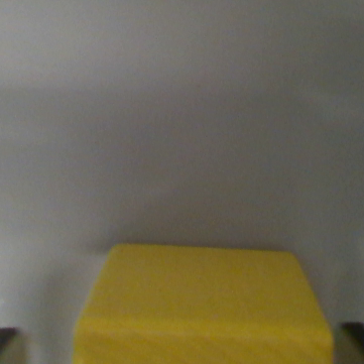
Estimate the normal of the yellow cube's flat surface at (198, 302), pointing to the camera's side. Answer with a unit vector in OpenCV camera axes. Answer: (0.04, -0.97, -0.23)
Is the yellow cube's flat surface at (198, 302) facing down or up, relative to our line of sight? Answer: Up.
